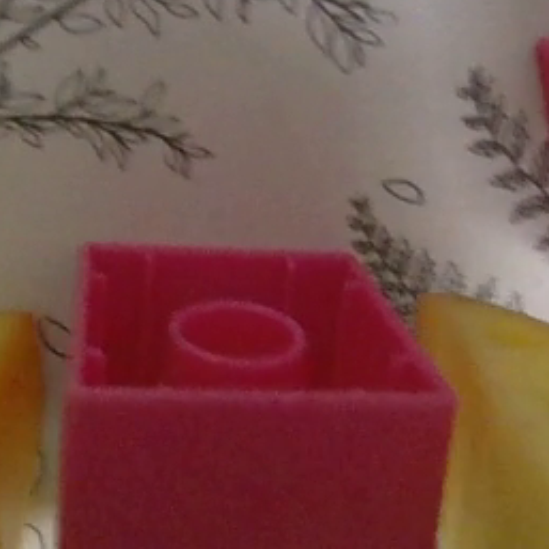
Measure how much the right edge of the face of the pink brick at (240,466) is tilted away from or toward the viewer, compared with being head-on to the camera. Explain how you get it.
Normal (right, down, forward): x=0.14, y=0.40, z=-0.91
Result: 7° away.

